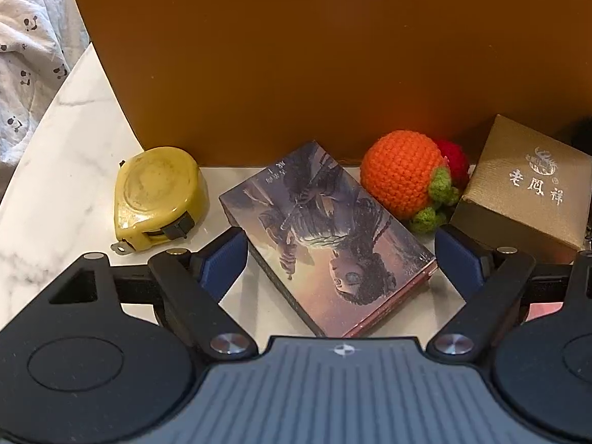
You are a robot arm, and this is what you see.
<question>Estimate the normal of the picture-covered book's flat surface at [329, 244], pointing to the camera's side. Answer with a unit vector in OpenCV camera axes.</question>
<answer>[-0.10, -0.47, -0.87]</answer>
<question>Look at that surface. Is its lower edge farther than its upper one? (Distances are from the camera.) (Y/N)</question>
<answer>N</answer>
